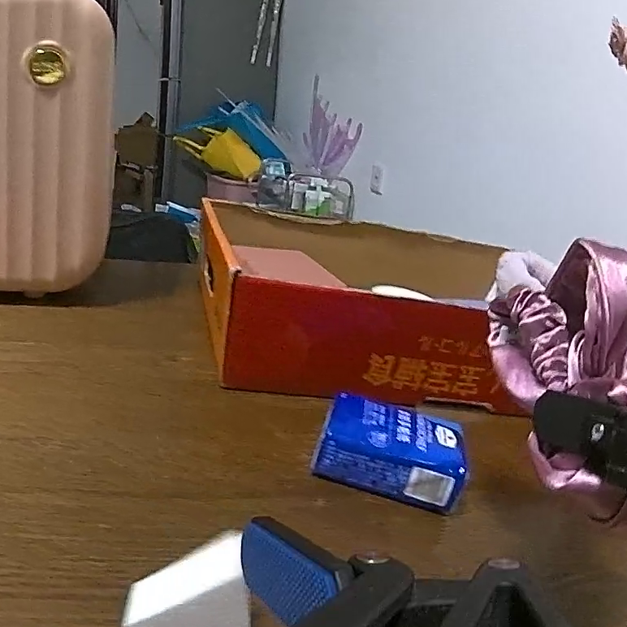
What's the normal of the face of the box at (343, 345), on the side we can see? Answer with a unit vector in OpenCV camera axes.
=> (0.21, 0.41, -0.89)
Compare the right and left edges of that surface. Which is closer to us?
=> the left edge
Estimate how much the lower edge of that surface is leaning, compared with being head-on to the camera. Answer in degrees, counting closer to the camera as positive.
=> -28
